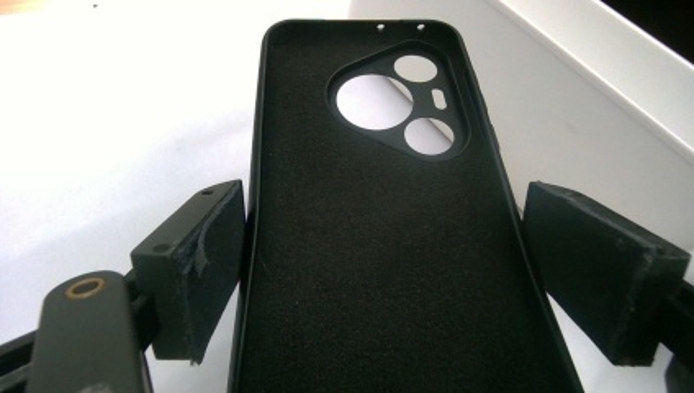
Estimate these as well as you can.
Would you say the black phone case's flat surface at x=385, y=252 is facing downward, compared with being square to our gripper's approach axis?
No.
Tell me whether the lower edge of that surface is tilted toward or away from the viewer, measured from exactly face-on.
Toward.
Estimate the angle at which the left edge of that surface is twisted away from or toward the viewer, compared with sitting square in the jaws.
Toward by 2 degrees.
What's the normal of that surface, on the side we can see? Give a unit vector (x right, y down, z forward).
x=0.04, y=-0.45, z=-0.89
